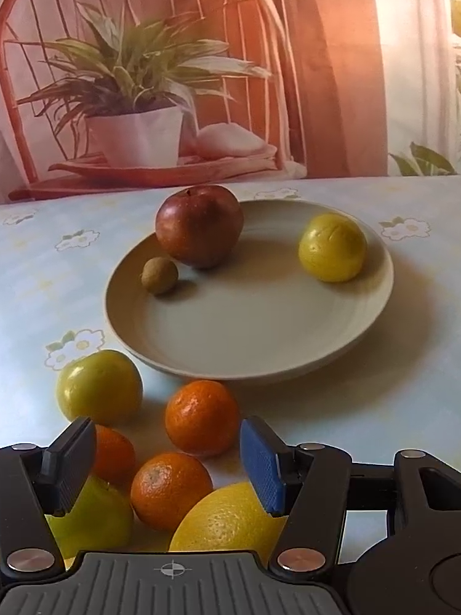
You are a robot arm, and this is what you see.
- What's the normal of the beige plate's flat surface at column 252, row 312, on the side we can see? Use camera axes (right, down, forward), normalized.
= [-0.16, -0.75, -0.64]
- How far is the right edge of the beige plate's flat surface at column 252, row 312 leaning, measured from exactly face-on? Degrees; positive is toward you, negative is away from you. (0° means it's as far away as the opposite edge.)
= 11
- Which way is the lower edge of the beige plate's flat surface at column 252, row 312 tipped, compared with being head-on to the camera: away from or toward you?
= toward me
